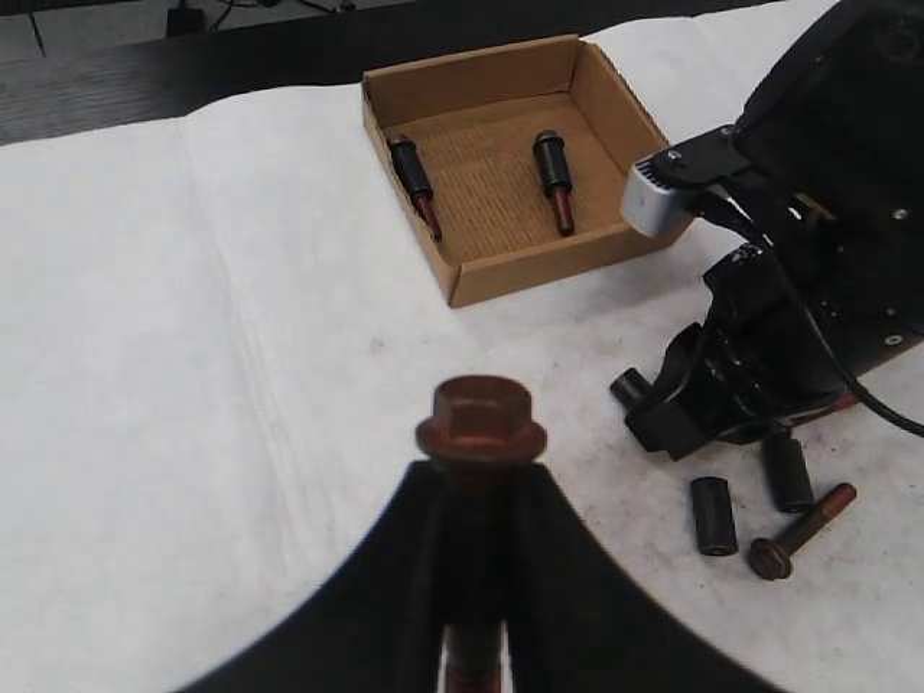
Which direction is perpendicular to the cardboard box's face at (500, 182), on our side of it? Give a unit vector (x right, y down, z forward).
[0.13, -0.49, -0.86]

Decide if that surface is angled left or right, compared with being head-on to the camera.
Right.

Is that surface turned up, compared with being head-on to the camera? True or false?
True.

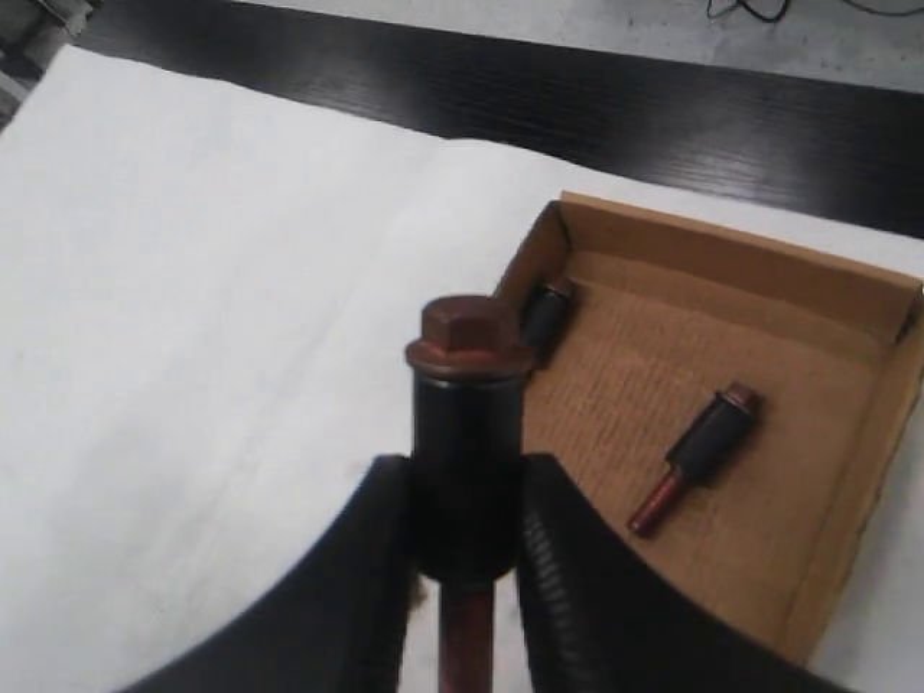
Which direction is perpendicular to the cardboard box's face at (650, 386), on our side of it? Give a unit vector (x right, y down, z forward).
[-0.36, -0.34, -0.87]

